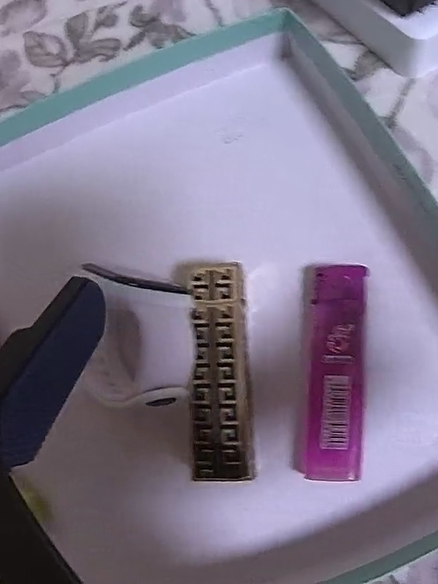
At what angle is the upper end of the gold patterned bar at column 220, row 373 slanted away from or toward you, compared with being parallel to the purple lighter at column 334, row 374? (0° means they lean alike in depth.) 0°
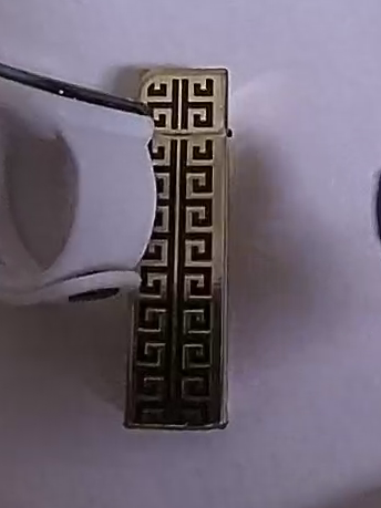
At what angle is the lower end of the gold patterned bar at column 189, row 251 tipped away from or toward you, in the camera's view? 7° toward
